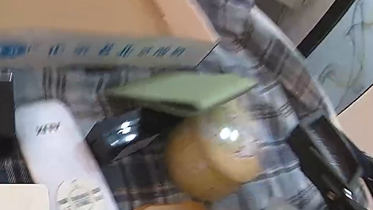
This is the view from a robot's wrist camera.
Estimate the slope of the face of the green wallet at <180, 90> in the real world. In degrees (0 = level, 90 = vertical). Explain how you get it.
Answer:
Normal (right, down, forward): x=-0.10, y=-0.95, z=-0.29
Up: x=0.59, y=-0.51, z=-0.63
Result: 53 degrees.
